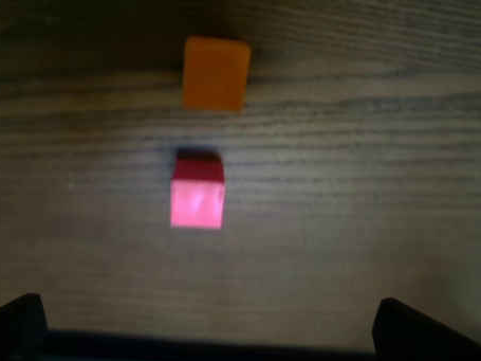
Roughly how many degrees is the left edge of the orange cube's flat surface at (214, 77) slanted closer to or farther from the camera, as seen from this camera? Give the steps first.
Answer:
Normal (right, down, forward): x=0.09, y=0.49, z=-0.87
Result: 1 degree closer to the camera
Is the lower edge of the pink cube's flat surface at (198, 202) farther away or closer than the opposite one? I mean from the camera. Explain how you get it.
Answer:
Normal (right, down, forward): x=0.10, y=0.42, z=-0.90
Result: farther away
